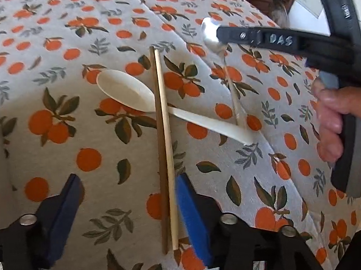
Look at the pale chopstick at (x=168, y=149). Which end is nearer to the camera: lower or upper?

lower

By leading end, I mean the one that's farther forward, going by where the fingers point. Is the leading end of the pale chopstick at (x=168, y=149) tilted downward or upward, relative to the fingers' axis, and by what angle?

up by 45°

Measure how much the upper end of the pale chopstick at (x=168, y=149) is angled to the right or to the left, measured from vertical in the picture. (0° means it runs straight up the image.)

left by 5°

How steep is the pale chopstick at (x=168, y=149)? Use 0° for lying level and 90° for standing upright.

3°

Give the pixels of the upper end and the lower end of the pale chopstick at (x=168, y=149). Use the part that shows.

(x=156, y=49) and (x=175, y=250)

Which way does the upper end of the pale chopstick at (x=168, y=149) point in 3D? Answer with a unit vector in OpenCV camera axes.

(-0.12, -0.89, 0.44)

